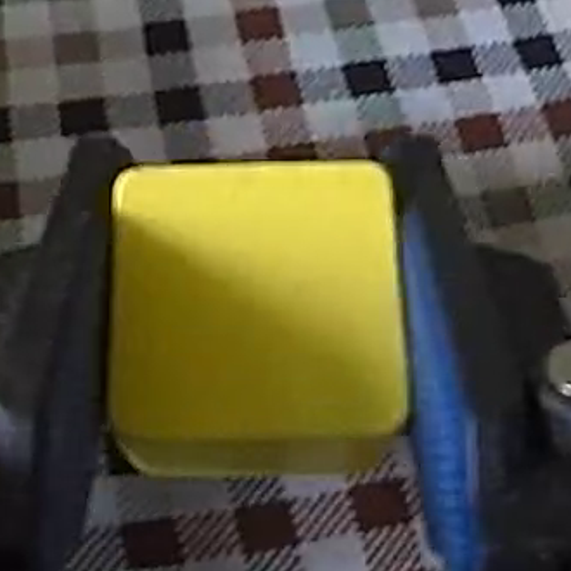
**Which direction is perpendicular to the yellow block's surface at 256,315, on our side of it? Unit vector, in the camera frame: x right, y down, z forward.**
(-0.03, -0.22, -0.97)

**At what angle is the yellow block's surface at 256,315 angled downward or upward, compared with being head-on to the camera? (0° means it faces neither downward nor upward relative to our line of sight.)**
Up by 11 deg

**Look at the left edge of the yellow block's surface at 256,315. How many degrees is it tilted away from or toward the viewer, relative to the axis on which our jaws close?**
Away by 4 deg

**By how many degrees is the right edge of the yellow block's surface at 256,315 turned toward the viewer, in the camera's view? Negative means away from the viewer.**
3

